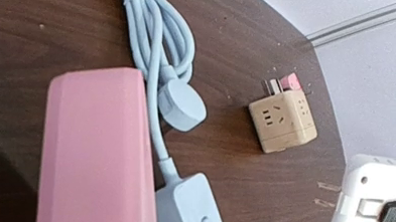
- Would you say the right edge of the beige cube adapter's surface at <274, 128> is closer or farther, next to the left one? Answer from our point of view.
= Closer.
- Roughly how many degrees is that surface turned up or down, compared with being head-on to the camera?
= Down by 7 degrees.
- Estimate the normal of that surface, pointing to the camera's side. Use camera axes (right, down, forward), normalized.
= x=-0.54, y=0.11, z=-0.84
